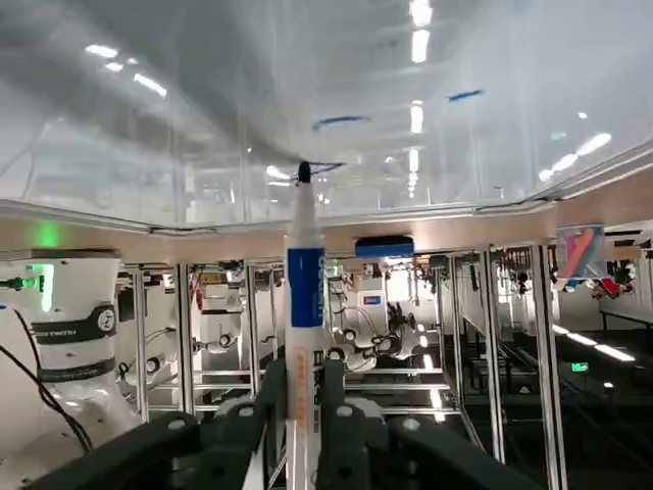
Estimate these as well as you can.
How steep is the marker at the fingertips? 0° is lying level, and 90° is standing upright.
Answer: 84°
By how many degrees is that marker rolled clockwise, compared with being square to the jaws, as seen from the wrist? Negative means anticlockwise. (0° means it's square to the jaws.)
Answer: 1
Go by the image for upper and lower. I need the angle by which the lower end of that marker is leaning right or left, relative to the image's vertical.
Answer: left by 1°
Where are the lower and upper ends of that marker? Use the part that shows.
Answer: column 303, row 489 and column 306, row 162
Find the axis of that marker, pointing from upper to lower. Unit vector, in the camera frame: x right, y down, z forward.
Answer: x=-0.01, y=1.00, z=0.04
